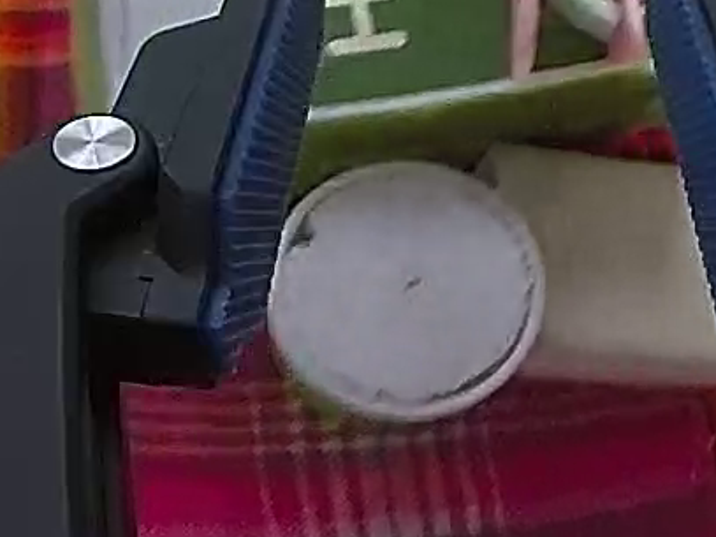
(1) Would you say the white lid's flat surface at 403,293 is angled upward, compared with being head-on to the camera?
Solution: Yes
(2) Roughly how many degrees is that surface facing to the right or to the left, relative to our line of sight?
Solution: To the right by 7 deg
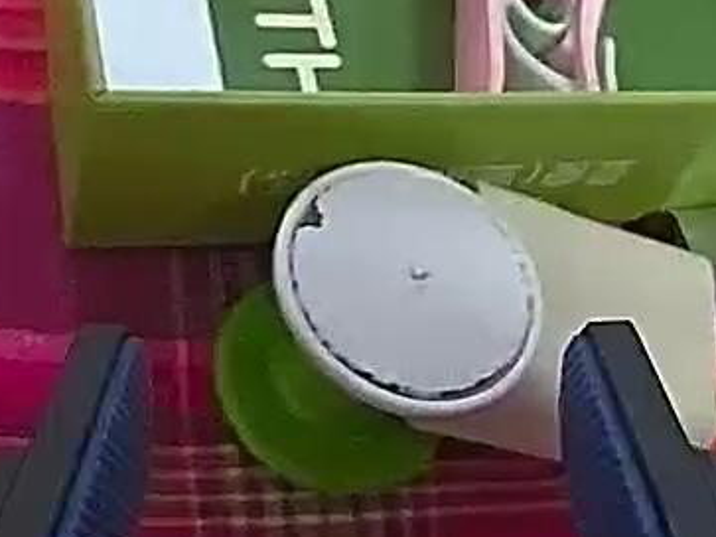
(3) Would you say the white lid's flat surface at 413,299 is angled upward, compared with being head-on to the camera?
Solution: Yes
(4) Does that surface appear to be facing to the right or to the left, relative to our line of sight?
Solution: To the right
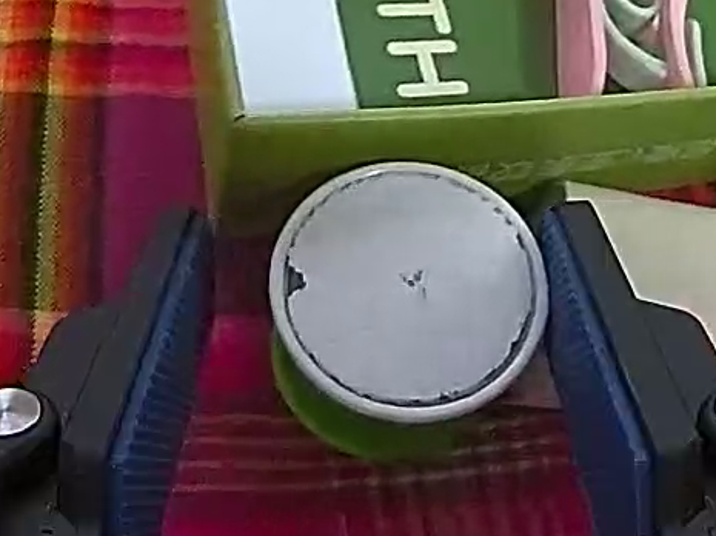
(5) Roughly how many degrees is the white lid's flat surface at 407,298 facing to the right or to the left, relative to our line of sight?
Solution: To the right by 8 deg
